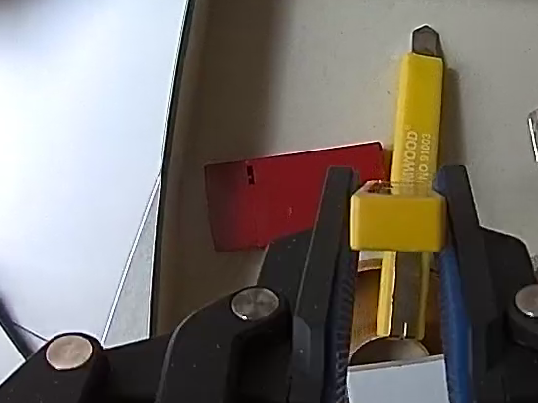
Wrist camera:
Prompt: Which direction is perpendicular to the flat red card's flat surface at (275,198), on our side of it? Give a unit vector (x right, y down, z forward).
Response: x=-0.07, y=-0.08, z=-0.99

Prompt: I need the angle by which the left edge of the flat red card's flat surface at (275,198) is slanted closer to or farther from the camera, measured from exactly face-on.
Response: 4° farther from the camera.

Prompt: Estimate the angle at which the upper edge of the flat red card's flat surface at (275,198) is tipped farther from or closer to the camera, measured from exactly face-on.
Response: 5° farther from the camera.

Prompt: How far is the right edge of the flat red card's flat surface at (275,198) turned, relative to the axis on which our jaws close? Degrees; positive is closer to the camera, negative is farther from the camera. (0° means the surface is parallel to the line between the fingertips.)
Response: -6

